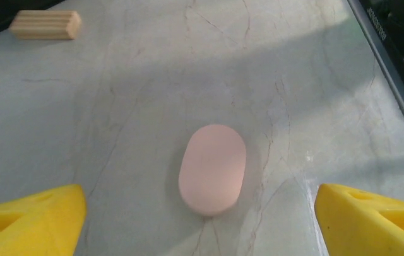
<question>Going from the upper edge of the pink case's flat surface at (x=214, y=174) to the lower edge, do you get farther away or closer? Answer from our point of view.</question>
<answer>Closer</answer>
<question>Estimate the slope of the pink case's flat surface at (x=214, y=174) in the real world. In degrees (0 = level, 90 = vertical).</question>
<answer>1 deg</answer>
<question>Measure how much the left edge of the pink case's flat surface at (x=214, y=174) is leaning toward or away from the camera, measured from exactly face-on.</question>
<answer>3 deg toward the camera</answer>
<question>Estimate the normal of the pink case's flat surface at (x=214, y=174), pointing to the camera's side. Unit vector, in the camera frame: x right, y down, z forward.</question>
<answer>x=0.01, y=-0.42, z=-0.91</answer>
